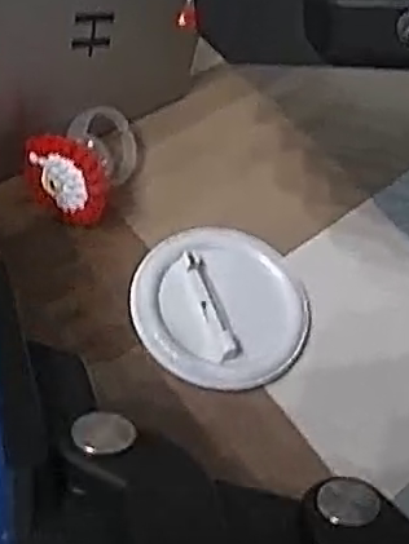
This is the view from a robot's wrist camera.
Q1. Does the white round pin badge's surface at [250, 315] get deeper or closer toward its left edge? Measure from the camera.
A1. Closer

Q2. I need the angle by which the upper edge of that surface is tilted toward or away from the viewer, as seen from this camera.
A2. 31° away

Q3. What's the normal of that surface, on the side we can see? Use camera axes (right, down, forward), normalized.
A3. (0.27, -0.54, -0.80)

